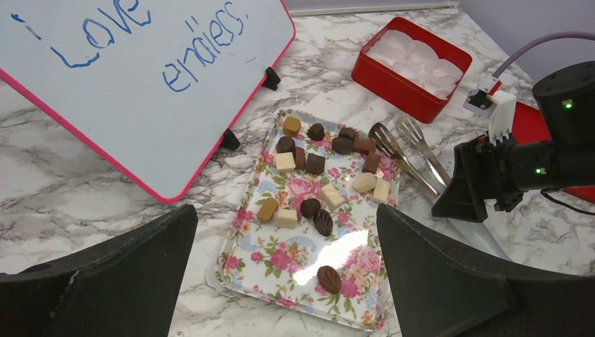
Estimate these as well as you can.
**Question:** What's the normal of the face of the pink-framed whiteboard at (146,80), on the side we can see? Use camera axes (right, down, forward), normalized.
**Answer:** [0.79, -0.04, -0.62]

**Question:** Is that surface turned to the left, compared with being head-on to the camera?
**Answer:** No

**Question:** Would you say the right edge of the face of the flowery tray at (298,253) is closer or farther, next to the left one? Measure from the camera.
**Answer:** Farther

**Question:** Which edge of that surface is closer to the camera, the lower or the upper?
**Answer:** The lower edge

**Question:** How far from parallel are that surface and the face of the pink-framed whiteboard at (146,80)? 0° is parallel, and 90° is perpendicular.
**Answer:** 48°

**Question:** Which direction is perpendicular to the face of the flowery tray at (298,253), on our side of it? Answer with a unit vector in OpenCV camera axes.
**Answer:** [0.17, -0.52, -0.84]

